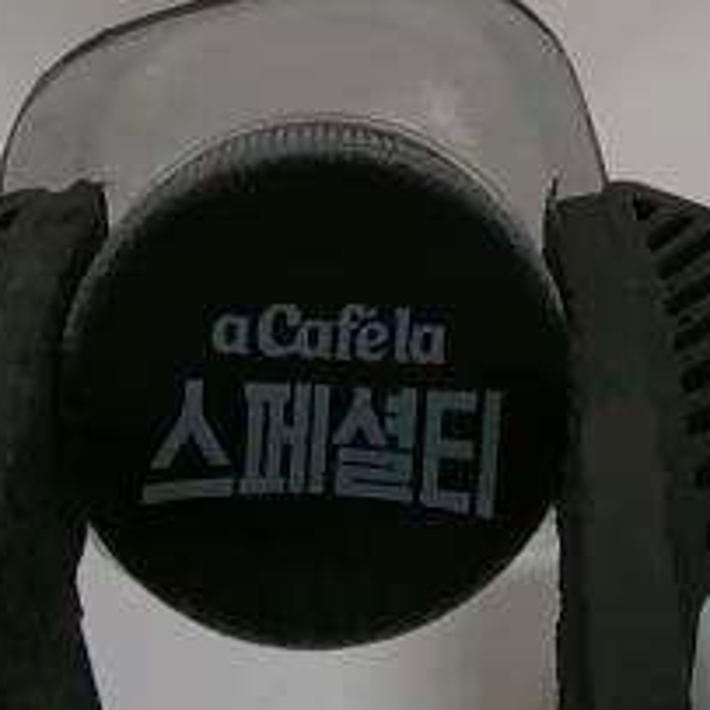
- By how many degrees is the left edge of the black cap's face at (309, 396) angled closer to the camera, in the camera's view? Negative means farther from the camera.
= -5
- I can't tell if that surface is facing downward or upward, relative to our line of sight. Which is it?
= downward
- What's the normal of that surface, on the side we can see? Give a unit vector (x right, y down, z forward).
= (-0.05, 0.31, -0.95)
